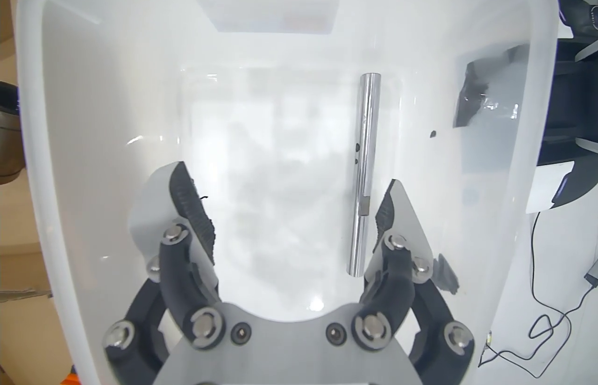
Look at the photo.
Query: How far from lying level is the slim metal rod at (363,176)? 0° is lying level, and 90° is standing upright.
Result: 1 degree
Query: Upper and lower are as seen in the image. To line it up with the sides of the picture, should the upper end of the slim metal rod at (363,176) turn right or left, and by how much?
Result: turn it left by 5 degrees
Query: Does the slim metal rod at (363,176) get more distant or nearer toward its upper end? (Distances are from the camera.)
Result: nearer
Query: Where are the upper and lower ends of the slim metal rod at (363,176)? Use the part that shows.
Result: (371,73) and (355,277)
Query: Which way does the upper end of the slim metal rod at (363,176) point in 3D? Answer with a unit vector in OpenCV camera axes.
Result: x=0.02, y=-0.96, z=-0.27
